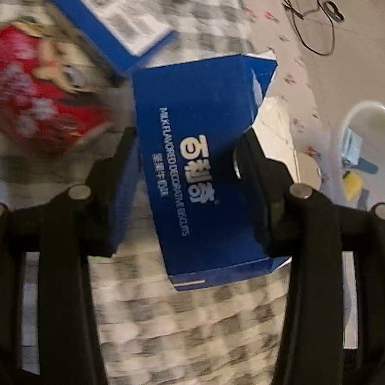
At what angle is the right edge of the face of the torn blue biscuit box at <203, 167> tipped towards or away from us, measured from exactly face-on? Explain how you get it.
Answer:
Normal (right, down, forward): x=0.02, y=0.17, z=-0.98
Result: 3 deg away
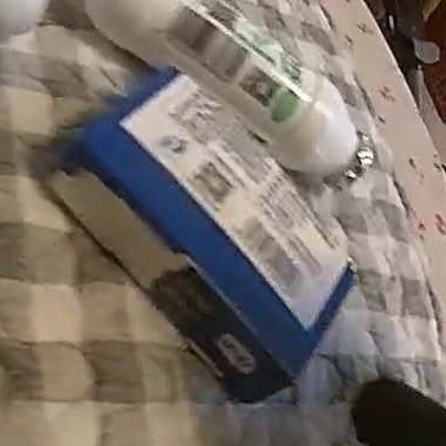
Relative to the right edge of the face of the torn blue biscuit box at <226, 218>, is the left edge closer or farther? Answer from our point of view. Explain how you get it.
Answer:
Normal (right, down, forward): x=0.57, y=-0.45, z=-0.69
Result: closer
